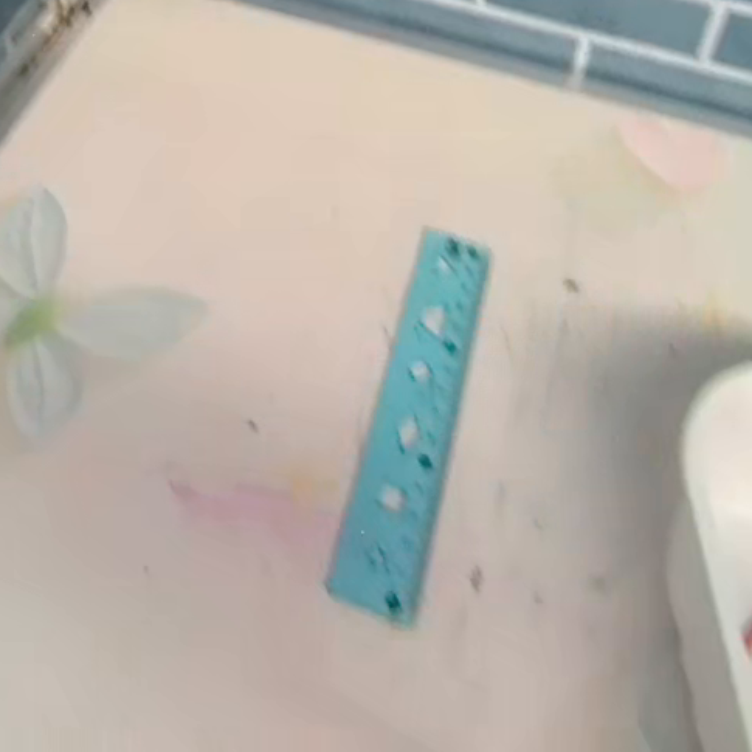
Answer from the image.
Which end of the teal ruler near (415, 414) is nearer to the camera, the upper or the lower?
Lower
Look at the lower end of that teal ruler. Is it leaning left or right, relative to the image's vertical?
Left
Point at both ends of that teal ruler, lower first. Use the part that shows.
(368, 612) and (457, 237)
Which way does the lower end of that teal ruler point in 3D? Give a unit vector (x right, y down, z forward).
x=-0.26, y=0.76, z=-0.59
